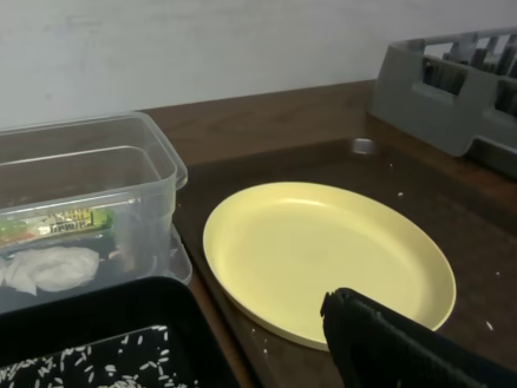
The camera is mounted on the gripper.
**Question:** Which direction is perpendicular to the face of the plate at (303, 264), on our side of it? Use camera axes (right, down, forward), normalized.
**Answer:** (0.12, -0.81, -0.58)

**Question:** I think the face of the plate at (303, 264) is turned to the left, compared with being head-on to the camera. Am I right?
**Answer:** No.

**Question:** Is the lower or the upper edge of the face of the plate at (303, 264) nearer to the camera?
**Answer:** Lower.

